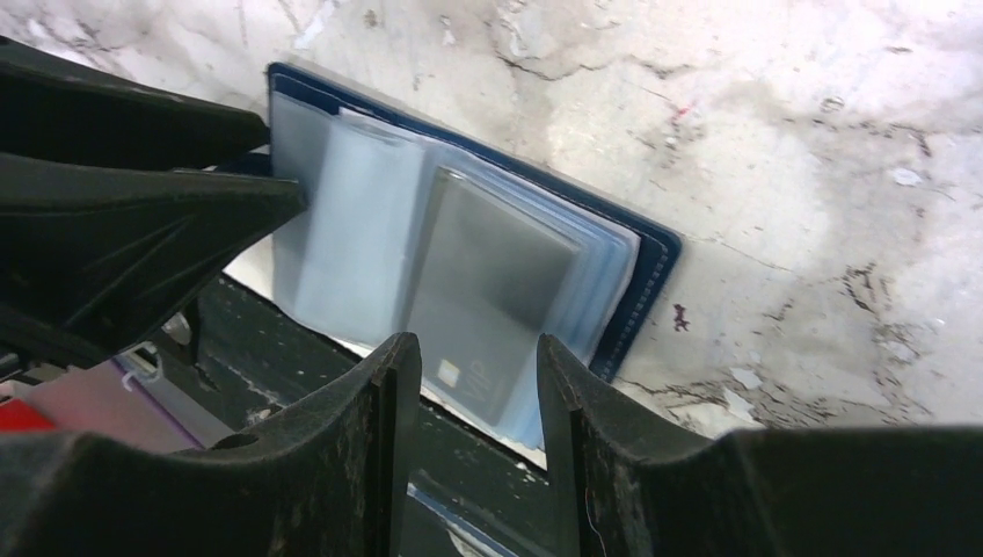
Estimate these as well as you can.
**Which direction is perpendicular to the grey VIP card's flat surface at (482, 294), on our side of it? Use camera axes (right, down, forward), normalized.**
[-0.49, 0.37, -0.79]

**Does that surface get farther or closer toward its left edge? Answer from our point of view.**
Farther

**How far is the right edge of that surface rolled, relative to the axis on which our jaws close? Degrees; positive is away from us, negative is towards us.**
-29

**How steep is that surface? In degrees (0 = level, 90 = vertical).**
1 degree

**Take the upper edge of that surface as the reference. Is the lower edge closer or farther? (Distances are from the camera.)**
Farther

